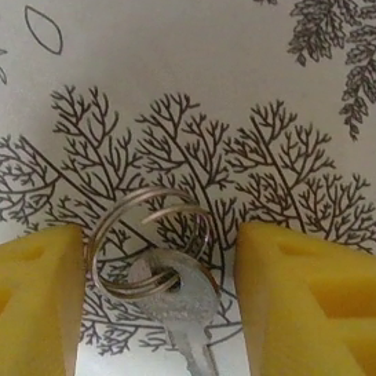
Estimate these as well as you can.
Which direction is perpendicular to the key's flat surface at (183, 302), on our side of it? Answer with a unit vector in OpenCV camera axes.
(-0.09, 0.46, -0.88)
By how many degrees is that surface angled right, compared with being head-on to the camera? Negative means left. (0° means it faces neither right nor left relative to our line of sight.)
-7
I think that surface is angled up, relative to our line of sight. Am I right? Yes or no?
No.
